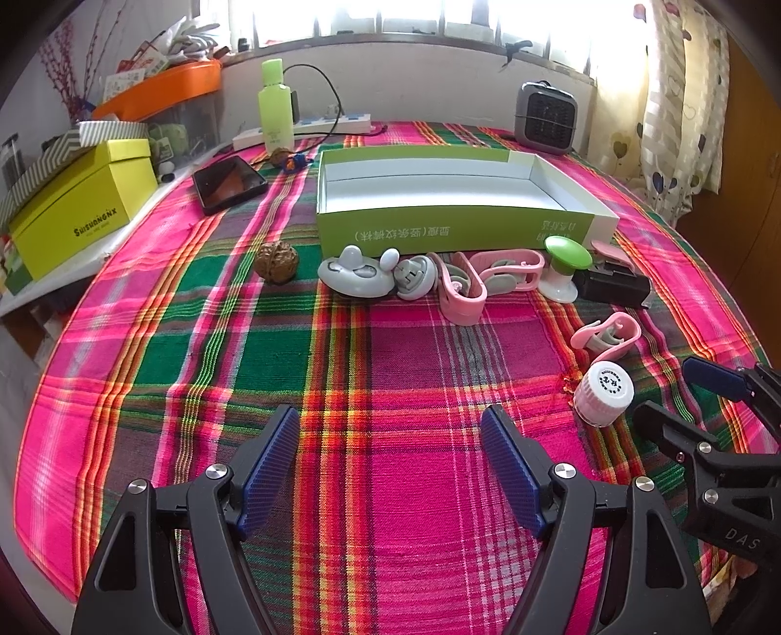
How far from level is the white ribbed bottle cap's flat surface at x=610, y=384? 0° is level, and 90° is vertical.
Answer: 5 deg.
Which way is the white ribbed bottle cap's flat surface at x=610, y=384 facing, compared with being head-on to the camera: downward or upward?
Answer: Upward.
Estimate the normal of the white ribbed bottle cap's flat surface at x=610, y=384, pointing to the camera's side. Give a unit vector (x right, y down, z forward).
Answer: [-0.07, -0.71, -0.70]
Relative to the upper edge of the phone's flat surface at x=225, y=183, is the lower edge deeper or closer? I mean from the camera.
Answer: Closer.
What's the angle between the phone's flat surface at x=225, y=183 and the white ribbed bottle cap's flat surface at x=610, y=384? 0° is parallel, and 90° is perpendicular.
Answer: 8 deg.
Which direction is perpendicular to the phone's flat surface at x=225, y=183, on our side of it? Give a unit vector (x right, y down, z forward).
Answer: [0.02, -0.63, -0.78]
